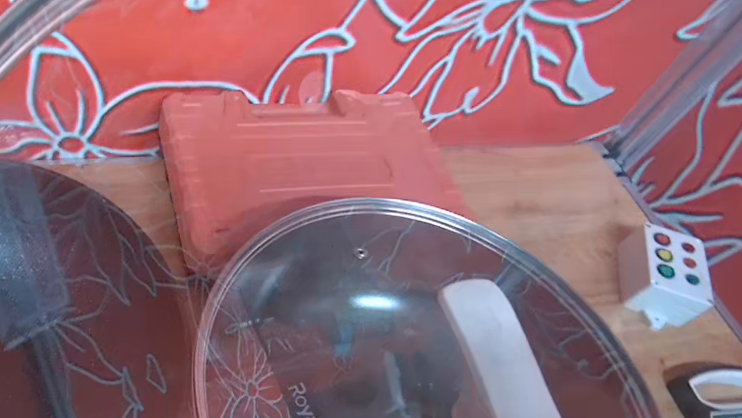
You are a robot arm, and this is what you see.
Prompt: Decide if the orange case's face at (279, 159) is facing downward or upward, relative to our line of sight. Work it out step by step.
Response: Normal (right, down, forward): (0.30, -0.71, -0.64)
Result: Up

